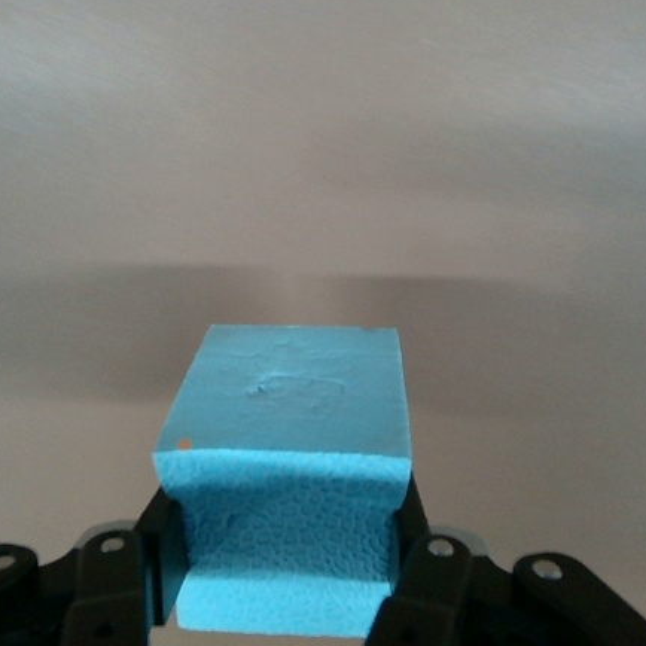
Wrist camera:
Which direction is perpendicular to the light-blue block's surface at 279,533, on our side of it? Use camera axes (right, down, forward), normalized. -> x=-0.04, y=0.41, z=-0.91
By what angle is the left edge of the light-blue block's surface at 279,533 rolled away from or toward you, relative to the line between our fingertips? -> away by 2°
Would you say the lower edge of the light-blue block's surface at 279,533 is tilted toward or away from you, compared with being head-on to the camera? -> away
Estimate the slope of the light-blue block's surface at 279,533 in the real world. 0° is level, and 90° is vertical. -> 5°
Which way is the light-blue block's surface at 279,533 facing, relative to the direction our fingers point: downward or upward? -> down
